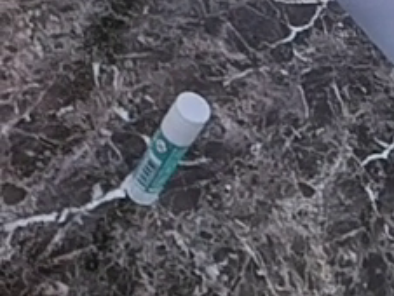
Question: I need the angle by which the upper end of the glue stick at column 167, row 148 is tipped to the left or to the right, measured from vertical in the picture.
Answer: right by 32°

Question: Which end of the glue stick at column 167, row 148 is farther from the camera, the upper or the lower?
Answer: lower

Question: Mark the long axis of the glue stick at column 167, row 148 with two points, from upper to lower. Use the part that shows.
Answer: column 201, row 96 and column 135, row 202

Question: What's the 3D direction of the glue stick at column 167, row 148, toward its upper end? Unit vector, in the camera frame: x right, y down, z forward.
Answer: (0.43, -0.61, -0.66)

